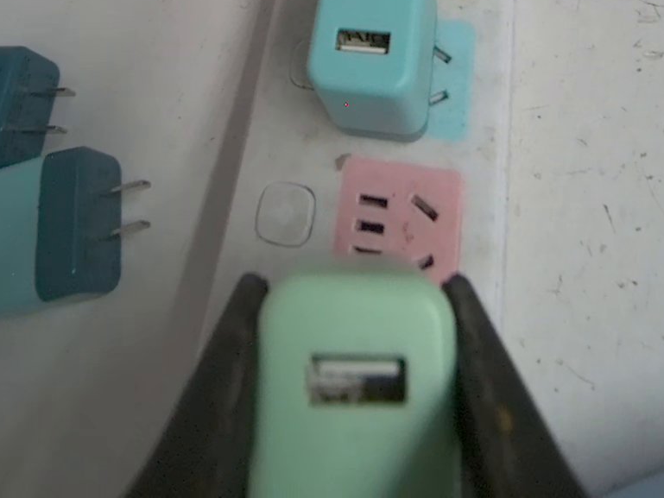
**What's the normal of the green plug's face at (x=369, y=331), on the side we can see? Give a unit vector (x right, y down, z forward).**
(-0.01, 0.10, -0.99)

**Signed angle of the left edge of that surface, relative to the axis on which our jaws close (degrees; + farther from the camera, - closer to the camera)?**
-1

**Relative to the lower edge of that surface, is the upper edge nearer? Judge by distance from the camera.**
yes

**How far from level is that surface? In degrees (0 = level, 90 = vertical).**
14 degrees

